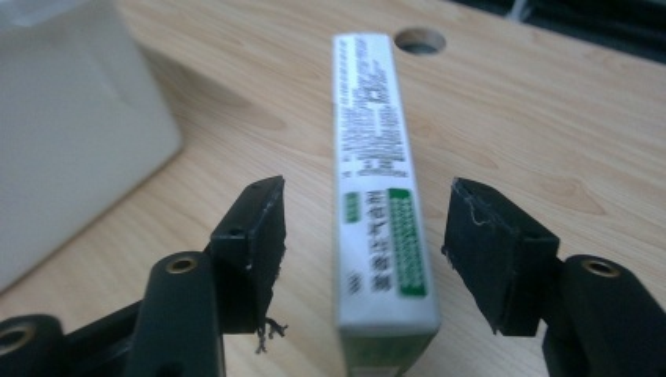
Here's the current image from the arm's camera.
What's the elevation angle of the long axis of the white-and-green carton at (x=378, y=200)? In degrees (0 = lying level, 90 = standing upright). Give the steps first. Ends: upper (x=362, y=32); lower (x=393, y=376)
Axis, lower to upper (right, down, forward): [0.00, -0.82, 0.57]
Up: [-0.02, -0.58, -0.81]
Result: 0°.
